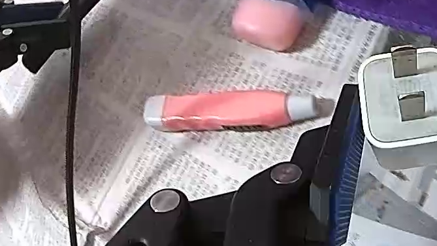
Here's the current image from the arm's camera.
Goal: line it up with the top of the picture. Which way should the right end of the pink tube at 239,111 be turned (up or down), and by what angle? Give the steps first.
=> Ends: right 335,105; left 143,113
Result: turn it 2° down
